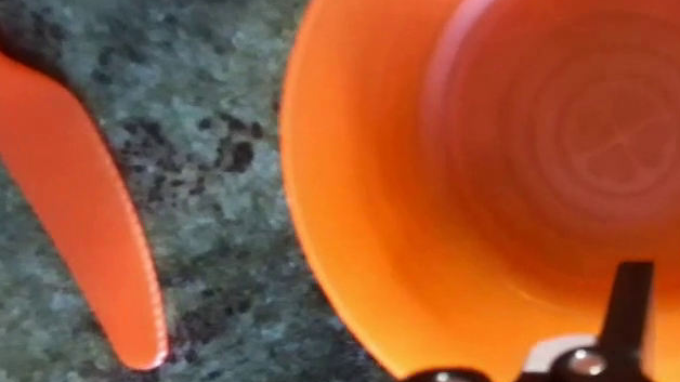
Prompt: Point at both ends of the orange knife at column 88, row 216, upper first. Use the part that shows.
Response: column 9, row 53 and column 159, row 365

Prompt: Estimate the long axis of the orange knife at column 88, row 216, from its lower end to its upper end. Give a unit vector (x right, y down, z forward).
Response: [-0.33, -0.94, -0.11]

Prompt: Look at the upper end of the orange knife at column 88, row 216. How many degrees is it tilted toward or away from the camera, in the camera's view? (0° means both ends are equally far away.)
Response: 3 degrees toward.

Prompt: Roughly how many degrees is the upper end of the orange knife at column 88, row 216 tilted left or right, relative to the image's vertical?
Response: 26 degrees left.

